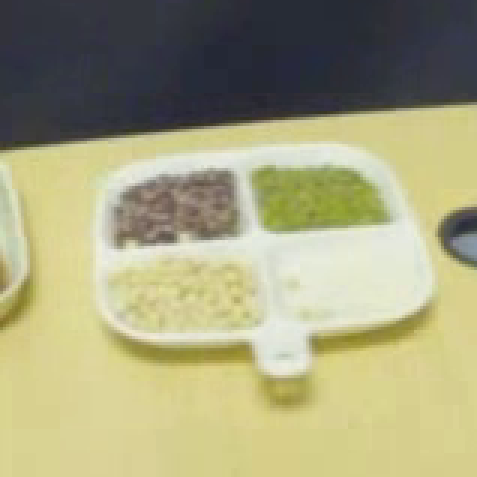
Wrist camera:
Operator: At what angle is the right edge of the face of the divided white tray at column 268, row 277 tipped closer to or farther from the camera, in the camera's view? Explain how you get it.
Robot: Normal (right, down, forward): (-0.05, -0.79, -0.61)
Result: Closer by 2°.
